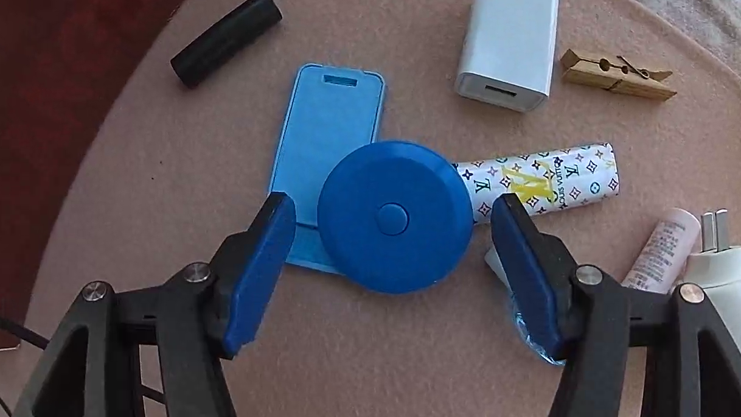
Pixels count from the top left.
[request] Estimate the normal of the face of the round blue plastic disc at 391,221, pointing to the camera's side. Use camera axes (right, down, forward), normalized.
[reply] (-0.15, 0.12, -0.98)
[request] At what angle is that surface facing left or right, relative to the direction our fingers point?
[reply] 6° left
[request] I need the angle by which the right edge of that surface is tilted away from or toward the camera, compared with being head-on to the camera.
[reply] 5° toward
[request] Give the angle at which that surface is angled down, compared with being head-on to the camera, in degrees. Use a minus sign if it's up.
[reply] 9
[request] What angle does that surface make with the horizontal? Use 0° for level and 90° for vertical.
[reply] 12°
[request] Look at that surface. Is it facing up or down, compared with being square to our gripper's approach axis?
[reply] up
